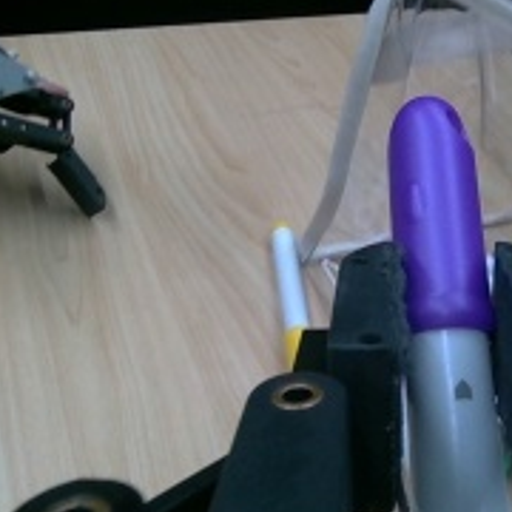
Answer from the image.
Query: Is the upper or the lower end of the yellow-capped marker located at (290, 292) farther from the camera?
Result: Upper.
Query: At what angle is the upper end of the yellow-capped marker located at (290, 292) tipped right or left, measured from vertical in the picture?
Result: 9° left.
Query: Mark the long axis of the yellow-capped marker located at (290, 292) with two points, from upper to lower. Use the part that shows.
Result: (280, 226) and (300, 358)
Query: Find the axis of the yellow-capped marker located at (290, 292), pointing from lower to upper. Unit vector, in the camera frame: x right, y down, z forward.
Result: x=-0.08, y=-0.71, z=0.70
